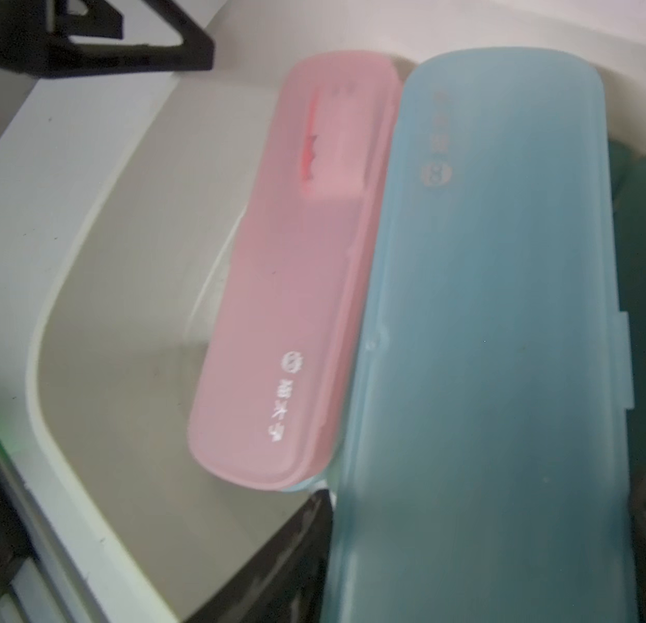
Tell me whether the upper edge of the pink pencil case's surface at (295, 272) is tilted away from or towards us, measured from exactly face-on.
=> away
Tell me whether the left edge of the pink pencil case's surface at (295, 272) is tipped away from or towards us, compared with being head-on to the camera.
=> away
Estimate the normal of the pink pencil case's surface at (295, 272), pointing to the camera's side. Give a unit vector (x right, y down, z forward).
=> [-0.60, -0.18, -0.78]
